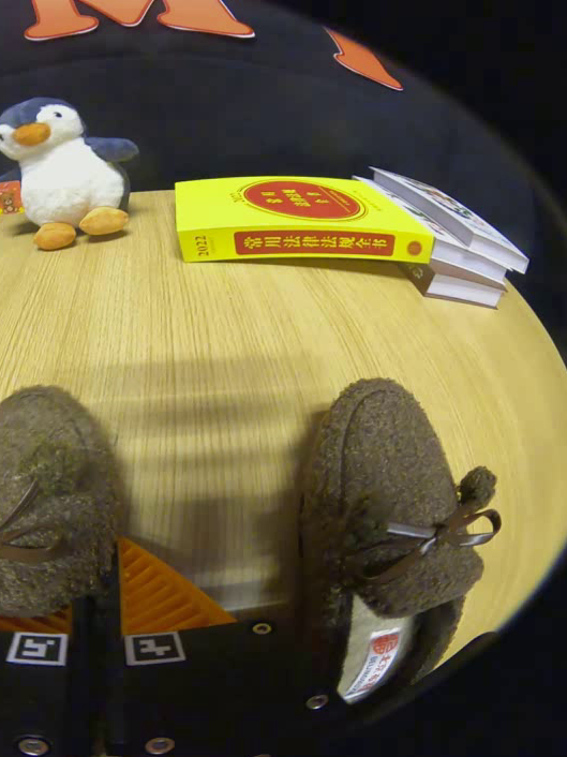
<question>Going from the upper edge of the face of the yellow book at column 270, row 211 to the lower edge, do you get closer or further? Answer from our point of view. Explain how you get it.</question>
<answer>Normal (right, down, forward): [0.11, -0.59, -0.80]
Result: Closer</answer>
